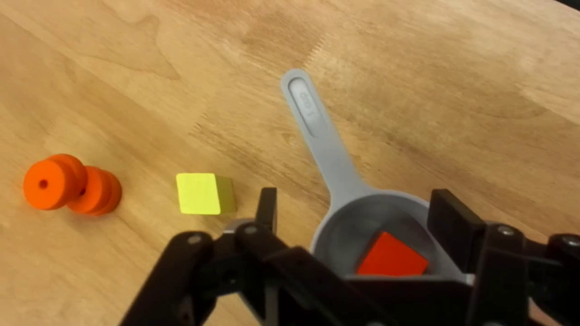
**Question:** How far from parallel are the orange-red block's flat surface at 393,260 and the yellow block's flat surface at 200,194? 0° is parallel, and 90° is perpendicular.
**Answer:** 1°

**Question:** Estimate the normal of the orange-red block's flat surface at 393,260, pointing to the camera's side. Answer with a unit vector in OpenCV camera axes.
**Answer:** [-0.18, -0.12, -0.98]

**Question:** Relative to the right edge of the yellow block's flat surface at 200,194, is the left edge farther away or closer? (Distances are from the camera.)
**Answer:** Farther away

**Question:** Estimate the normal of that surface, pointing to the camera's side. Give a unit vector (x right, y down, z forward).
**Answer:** [-0.17, -0.10, -0.98]

